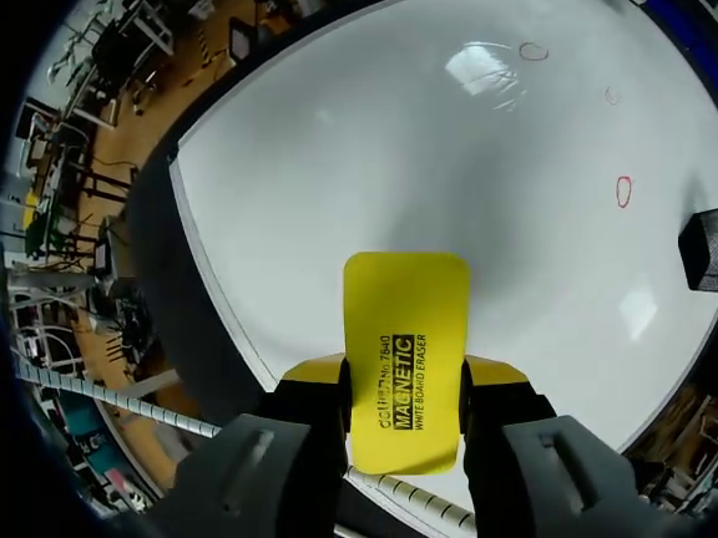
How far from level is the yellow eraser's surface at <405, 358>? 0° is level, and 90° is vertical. 5°.
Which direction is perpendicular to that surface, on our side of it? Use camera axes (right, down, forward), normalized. (-0.17, -0.04, -0.99)
